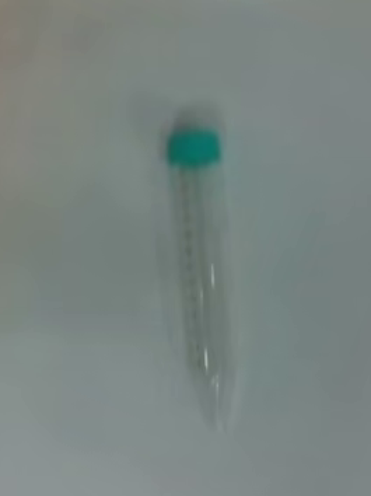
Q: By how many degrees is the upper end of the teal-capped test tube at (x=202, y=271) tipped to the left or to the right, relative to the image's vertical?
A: 4° left
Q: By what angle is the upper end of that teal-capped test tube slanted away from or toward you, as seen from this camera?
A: 10° away
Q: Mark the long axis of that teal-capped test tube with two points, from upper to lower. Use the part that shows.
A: (x=191, y=116) and (x=214, y=427)
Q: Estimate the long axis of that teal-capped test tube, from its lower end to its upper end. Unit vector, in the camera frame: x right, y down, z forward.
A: [-0.07, -0.98, 0.20]
